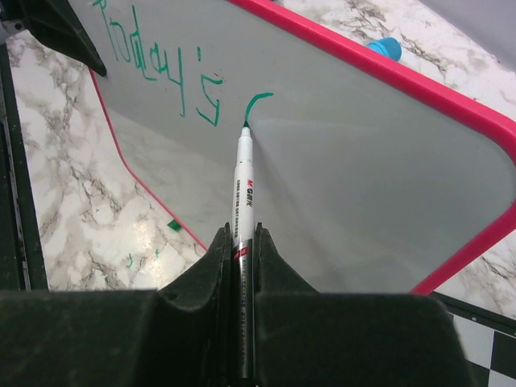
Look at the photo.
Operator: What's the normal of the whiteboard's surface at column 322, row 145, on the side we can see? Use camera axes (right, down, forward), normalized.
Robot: [-0.71, 0.51, -0.49]
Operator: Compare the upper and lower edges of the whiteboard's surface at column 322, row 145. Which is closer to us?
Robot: The upper edge.
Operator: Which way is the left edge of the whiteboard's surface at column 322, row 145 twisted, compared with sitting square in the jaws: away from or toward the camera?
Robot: Away from the camera.
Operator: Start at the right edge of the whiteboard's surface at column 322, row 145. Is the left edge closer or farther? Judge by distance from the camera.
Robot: Farther.
